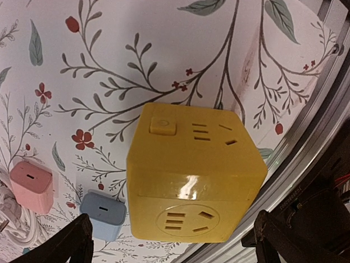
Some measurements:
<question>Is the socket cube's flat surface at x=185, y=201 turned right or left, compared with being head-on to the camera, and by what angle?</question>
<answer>4° right</answer>
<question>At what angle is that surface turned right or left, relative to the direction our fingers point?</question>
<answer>1° left</answer>
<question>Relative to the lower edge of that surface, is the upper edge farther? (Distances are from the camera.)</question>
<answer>no</answer>
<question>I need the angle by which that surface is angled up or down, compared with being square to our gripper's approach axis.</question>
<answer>4° down</answer>
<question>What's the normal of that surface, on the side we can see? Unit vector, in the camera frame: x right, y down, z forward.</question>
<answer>[0.01, 0.50, -0.86]</answer>
